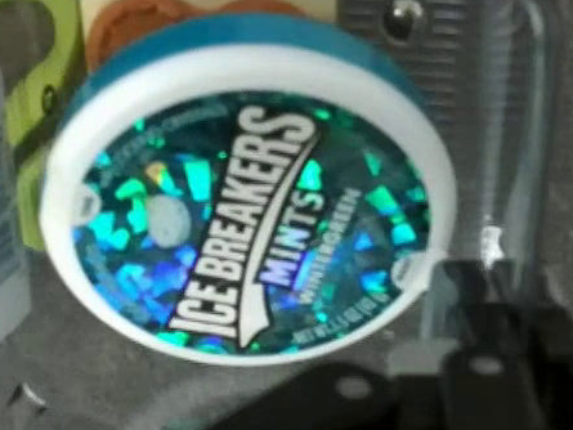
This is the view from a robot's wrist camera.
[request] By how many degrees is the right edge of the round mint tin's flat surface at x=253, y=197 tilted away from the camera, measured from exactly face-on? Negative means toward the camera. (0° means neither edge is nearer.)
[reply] 0
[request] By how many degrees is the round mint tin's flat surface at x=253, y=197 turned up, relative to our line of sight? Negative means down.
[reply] -30
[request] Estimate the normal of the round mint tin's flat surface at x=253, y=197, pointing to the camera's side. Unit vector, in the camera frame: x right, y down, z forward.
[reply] (0.04, 0.52, -0.86)
